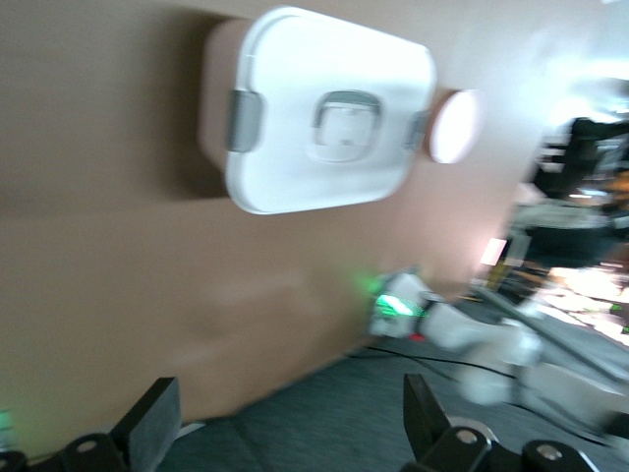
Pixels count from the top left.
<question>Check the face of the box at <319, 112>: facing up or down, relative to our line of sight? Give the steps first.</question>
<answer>Normal (right, down, forward): (0.63, 0.44, -0.64)
Result: Down.</answer>
